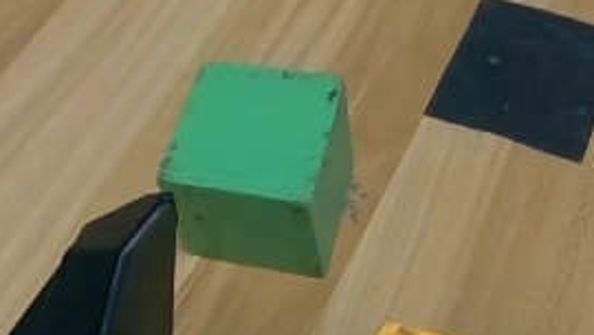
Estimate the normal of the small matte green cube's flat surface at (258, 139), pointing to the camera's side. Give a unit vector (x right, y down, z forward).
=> x=-0.11, y=-0.53, z=-0.84
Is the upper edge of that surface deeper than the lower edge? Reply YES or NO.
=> YES
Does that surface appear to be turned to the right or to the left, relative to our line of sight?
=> Left
